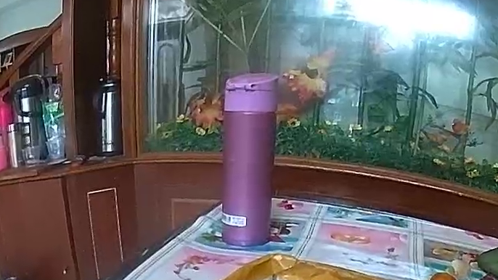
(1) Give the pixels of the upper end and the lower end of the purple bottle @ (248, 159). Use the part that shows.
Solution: (251, 73) and (246, 246)
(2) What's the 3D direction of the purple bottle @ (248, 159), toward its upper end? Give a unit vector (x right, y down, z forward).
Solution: (0.02, -1.00, -0.09)
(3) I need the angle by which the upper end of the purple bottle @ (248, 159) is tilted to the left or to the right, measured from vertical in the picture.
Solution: Right by 2°.
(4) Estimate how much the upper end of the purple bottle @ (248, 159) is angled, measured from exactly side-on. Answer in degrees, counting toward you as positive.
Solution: 8
